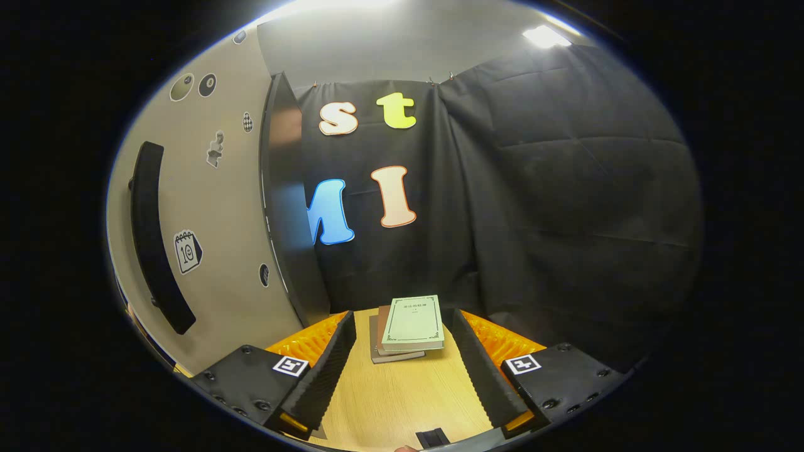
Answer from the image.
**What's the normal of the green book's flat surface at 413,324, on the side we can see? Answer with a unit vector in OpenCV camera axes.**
(-0.25, -0.93, -0.26)

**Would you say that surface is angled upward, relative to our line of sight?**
Yes.

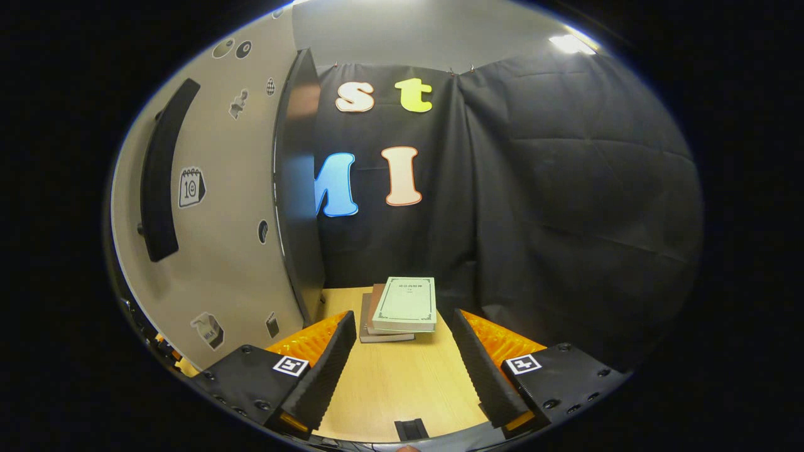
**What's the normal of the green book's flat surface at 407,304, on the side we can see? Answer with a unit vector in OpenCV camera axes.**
(-0.16, -0.93, -0.32)

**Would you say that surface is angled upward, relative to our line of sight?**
Yes.

